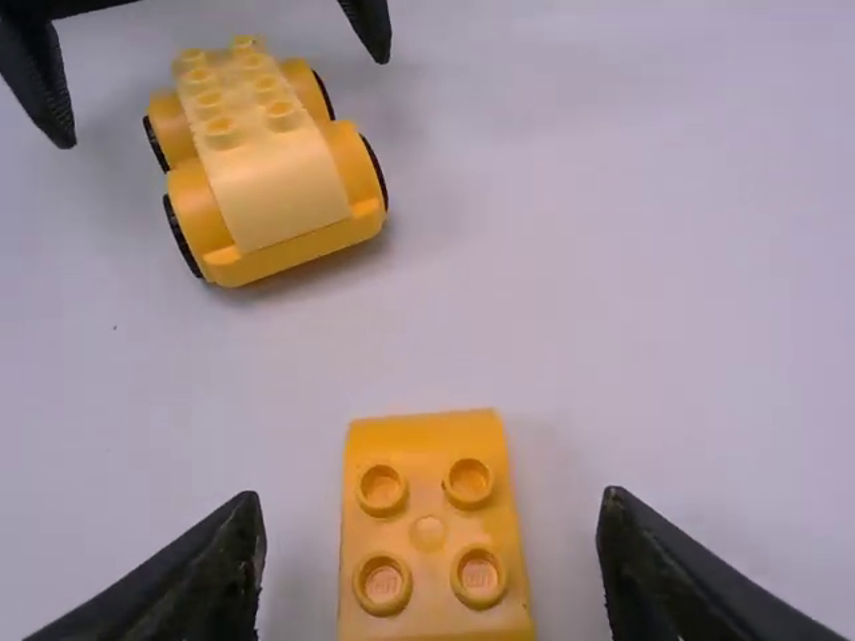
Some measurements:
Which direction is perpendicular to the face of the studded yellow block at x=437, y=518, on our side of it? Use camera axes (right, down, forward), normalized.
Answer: (-0.03, -0.61, -0.79)
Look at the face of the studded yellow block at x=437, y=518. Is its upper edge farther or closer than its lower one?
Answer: farther
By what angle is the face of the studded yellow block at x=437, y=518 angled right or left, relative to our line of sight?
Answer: 1 degree left
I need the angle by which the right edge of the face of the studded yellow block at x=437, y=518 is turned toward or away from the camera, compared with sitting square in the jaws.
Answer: 1 degree toward the camera
